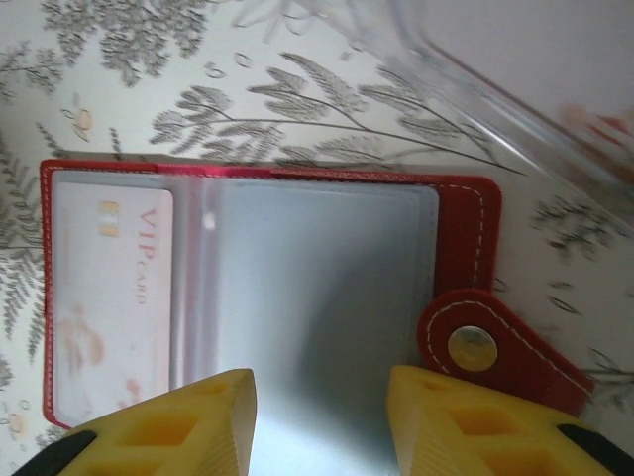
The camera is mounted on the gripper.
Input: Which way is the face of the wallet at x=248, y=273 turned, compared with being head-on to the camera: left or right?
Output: left
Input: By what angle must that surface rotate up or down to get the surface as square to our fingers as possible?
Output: turn it 22° down
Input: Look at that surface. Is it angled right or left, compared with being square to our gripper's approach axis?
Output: left
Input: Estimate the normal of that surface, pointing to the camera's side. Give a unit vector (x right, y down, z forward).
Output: (-0.39, 0.06, -0.92)
